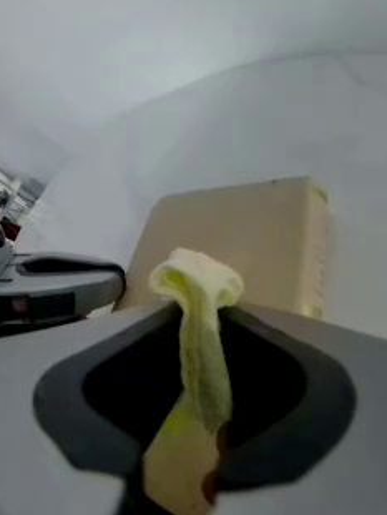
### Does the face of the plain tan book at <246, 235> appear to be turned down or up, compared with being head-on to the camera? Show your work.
Normal (right, down, forward): (-0.58, -0.35, -0.74)
Result: Up

